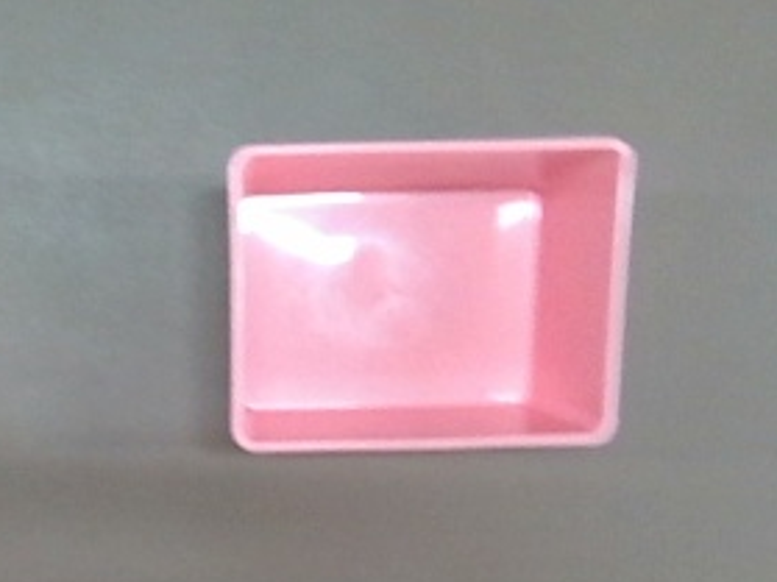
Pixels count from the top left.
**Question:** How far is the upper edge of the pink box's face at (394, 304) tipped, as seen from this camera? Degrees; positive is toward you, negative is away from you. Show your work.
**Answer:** Normal (right, down, forward): (0.22, -0.01, -0.98)
Result: 0

